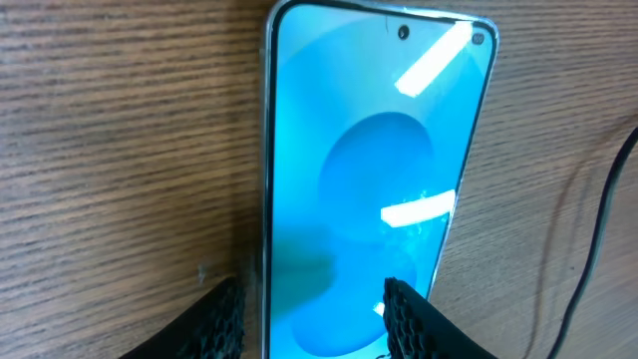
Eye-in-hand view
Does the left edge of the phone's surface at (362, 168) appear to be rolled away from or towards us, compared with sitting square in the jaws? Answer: Towards us.
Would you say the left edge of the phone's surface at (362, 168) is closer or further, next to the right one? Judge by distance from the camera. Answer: Closer.
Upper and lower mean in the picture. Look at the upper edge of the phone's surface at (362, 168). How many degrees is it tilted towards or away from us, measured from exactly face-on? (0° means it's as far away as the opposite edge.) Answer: Towards us by 24°.
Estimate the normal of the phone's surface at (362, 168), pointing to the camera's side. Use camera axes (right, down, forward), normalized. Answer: [0.37, 0.39, -0.85]
